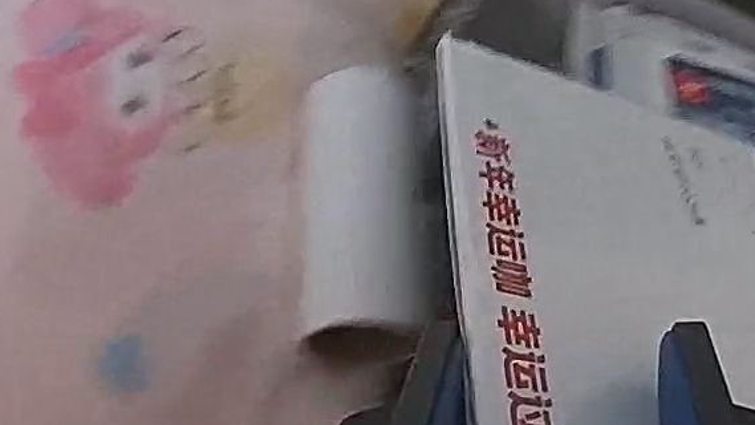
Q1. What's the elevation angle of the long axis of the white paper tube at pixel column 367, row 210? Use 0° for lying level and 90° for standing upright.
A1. 2°

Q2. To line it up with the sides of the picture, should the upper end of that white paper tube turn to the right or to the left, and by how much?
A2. turn it right by 1°

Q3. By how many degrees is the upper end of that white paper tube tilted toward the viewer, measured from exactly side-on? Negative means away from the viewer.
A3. -30

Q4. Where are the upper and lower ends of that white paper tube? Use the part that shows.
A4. column 366, row 62 and column 372, row 358

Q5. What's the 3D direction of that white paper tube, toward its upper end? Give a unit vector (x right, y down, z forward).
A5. x=-0.02, y=-0.88, z=0.48

